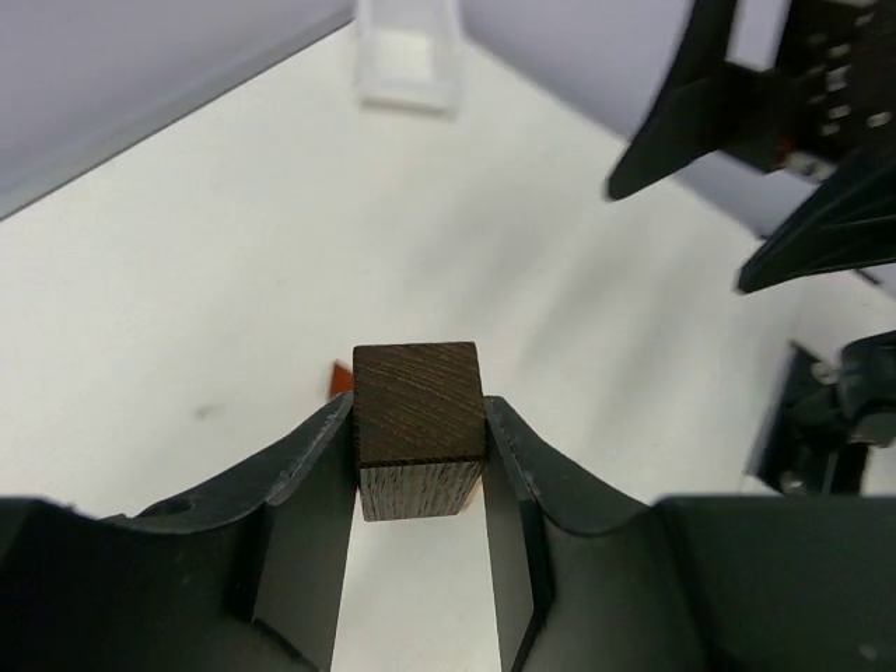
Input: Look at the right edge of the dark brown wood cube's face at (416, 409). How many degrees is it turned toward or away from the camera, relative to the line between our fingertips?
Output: away from the camera by 2 degrees
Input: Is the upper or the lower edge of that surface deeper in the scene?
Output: the upper edge
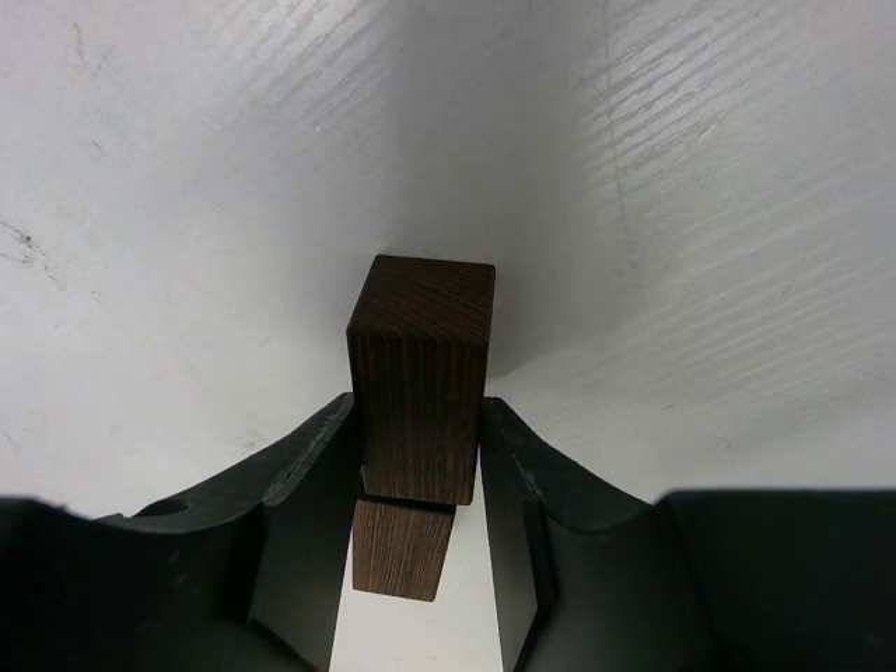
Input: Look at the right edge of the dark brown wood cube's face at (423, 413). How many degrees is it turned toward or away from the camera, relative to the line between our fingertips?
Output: toward the camera by 8 degrees
